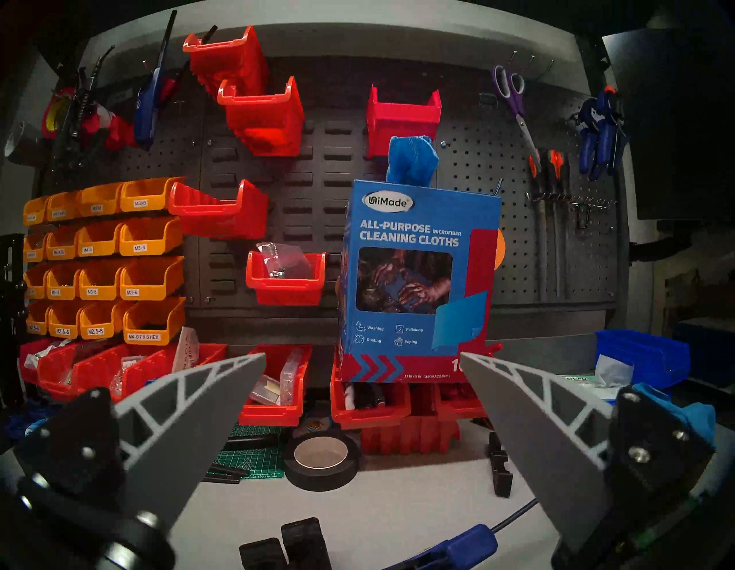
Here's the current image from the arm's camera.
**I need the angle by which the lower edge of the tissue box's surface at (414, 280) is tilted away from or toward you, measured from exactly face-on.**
7° away

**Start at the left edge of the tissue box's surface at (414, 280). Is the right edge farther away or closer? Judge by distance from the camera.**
farther away

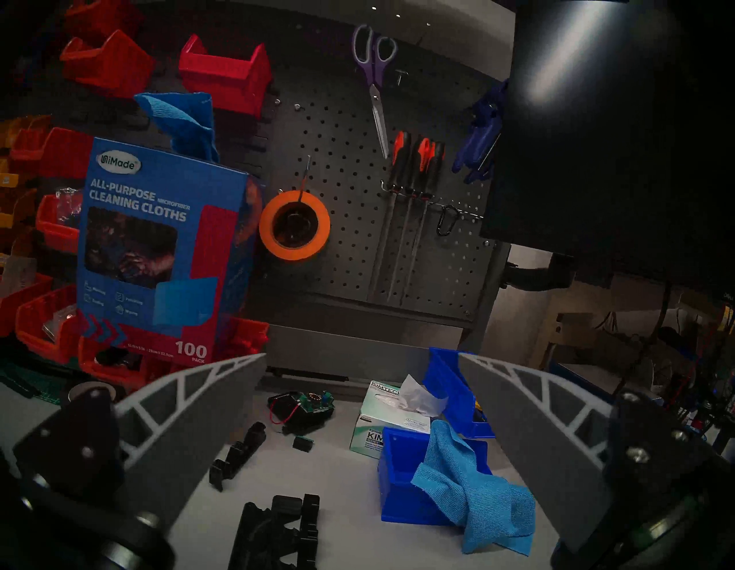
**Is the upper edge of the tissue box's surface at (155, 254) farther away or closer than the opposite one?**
closer

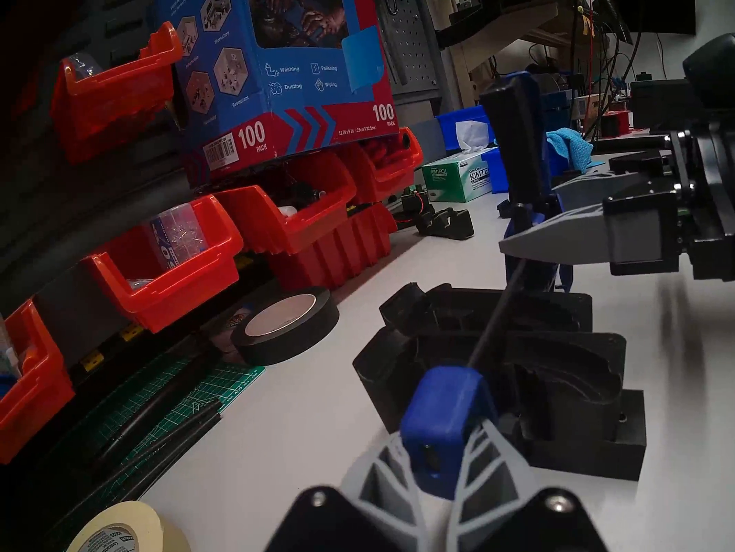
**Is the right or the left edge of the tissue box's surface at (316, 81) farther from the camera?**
right

